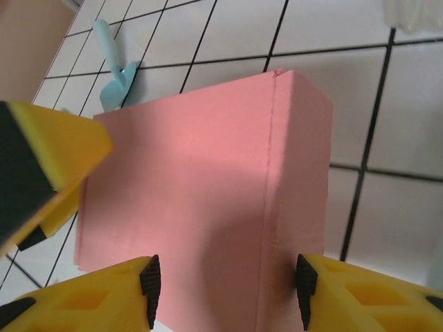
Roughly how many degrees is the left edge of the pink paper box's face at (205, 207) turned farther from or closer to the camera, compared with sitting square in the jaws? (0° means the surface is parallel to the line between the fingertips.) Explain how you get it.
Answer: Normal (right, down, forward): [-0.65, -0.11, -0.75]
Line between the fingertips: [1.00, -0.02, -0.01]
Result: 40 deg farther from the camera
